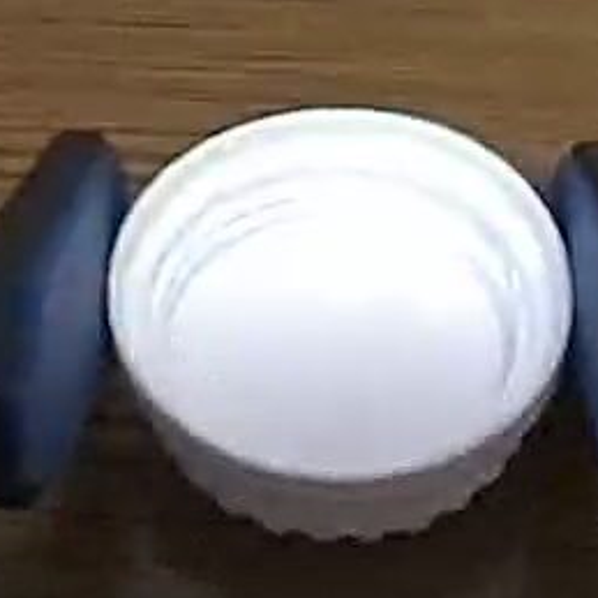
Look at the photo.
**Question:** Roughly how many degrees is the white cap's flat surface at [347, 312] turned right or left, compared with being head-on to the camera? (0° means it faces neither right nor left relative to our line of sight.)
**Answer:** right by 3 degrees

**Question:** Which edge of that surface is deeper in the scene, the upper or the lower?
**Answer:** the upper edge

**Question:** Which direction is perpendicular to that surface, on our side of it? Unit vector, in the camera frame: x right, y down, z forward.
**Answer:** x=0.02, y=-0.43, z=-0.90

